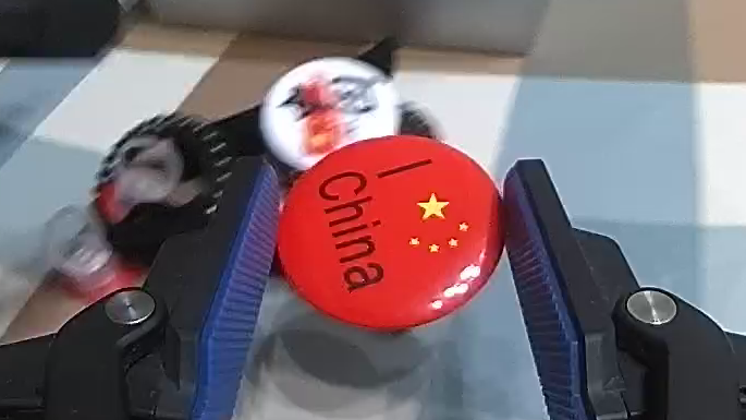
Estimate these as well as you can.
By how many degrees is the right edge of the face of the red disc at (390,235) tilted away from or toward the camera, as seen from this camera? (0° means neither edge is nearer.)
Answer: Toward by 4°
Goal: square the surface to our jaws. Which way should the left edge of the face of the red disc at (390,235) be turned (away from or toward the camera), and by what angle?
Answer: Turn it toward the camera by 4°
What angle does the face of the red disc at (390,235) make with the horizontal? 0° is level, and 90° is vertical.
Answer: 10°
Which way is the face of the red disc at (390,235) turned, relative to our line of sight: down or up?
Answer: Up
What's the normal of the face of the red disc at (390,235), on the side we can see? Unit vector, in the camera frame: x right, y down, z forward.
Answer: x=-0.09, y=-0.55, z=-0.83
